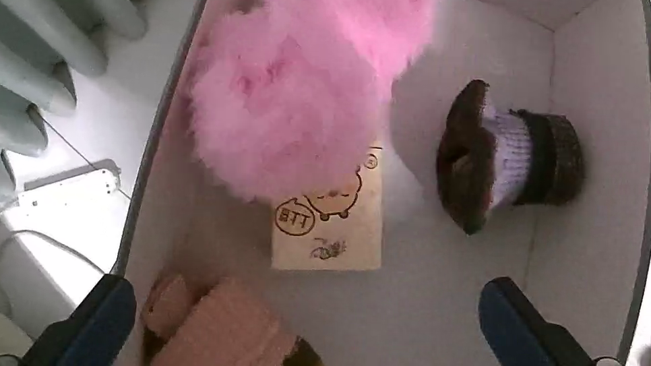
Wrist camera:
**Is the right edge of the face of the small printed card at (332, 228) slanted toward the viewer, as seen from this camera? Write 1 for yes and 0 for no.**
0

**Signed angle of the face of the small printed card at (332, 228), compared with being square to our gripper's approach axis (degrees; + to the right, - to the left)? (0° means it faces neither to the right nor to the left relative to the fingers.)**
4

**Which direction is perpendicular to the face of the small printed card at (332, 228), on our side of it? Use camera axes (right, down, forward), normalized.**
x=0.12, y=-0.05, z=-0.99

